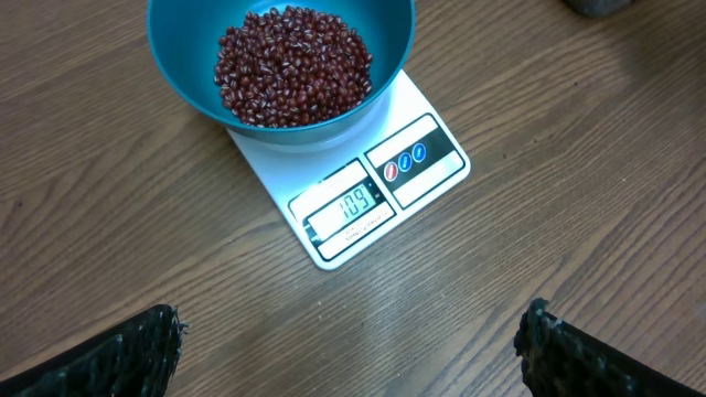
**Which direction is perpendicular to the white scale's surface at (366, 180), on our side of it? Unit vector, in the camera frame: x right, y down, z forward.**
x=0.09, y=-0.15, z=-0.98

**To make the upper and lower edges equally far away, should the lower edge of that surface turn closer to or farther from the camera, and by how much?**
turn it 12° farther from the camera

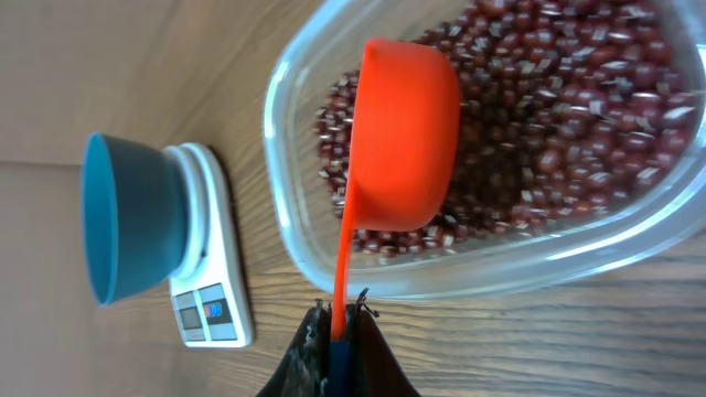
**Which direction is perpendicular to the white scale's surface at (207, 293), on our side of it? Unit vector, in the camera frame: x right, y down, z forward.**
x=-0.67, y=0.12, z=-0.73

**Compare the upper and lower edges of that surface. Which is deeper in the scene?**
lower

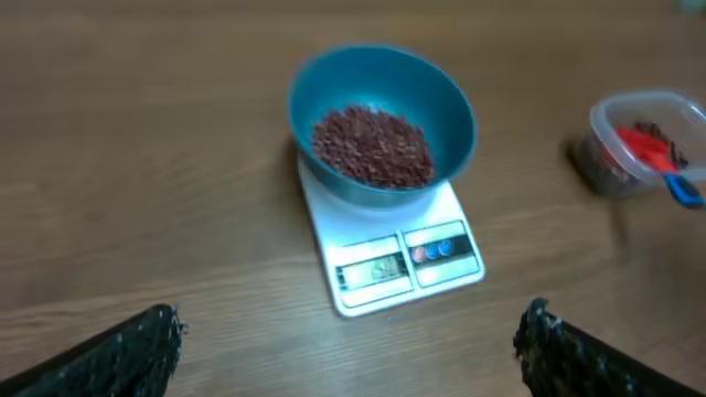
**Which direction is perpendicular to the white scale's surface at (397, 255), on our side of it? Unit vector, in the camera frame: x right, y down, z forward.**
x=0.18, y=-0.39, z=-0.90

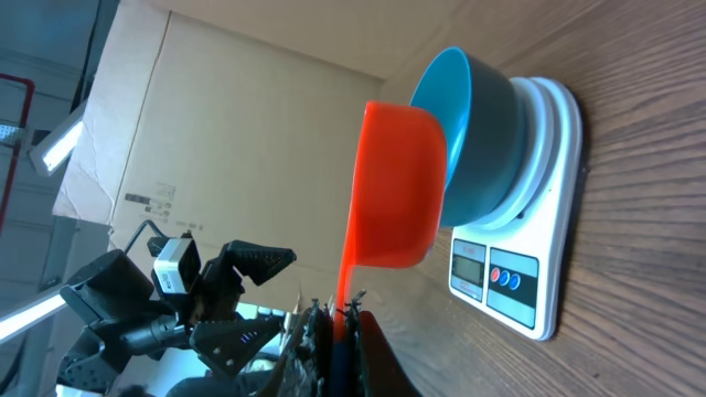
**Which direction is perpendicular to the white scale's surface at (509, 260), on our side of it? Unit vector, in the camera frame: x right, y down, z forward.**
x=-0.97, y=-0.11, z=-0.20

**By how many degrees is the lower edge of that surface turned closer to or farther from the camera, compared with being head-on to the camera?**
4° closer

